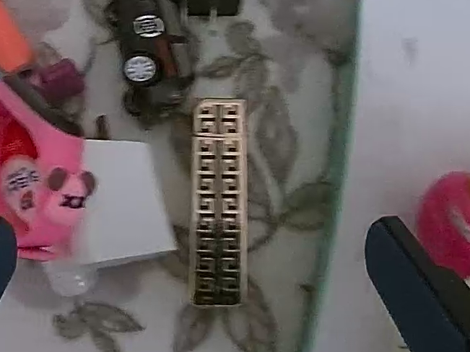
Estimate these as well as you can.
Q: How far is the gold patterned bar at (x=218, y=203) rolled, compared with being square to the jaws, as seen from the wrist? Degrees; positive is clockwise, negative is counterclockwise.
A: 0
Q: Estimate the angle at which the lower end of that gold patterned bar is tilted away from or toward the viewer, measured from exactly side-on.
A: 6° toward
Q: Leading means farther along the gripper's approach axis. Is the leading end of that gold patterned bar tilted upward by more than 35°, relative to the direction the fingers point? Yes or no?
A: yes
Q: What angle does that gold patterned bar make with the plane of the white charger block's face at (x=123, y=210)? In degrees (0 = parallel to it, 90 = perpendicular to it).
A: 10°
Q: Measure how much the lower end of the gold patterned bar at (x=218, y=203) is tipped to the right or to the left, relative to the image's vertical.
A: 1° right
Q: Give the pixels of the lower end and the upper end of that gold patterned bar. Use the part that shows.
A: (x=218, y=309) and (x=216, y=98)
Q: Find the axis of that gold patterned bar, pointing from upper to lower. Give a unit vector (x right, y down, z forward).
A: x=0.02, y=0.99, z=-0.17
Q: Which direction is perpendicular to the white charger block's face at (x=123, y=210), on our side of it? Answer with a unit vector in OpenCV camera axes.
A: x=0.73, y=-0.30, z=-0.61
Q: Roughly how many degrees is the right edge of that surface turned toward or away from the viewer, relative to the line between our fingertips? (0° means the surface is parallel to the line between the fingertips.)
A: 41° away
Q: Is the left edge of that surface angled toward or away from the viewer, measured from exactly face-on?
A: toward
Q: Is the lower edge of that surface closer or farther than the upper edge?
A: closer
